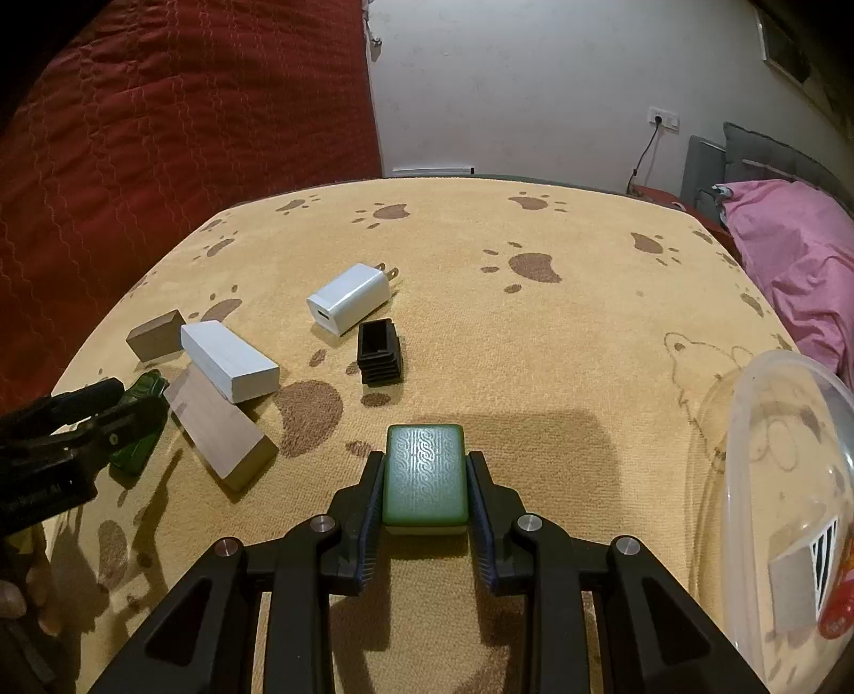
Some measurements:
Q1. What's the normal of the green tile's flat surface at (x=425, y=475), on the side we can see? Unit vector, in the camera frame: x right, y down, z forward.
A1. x=-0.05, y=-0.74, z=-0.68

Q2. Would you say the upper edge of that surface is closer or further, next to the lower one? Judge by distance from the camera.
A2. further

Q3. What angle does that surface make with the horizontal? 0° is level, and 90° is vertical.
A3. 3°

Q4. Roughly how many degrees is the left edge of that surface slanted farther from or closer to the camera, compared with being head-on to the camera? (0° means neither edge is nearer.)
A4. farther by 3°

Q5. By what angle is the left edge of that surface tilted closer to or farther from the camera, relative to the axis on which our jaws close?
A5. farther by 3°

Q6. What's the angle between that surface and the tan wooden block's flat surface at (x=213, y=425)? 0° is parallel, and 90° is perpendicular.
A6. 5°

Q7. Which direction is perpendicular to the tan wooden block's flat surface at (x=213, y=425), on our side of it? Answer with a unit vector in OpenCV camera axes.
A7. x=-0.10, y=-0.68, z=-0.72

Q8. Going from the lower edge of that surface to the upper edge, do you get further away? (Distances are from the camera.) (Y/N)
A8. Y

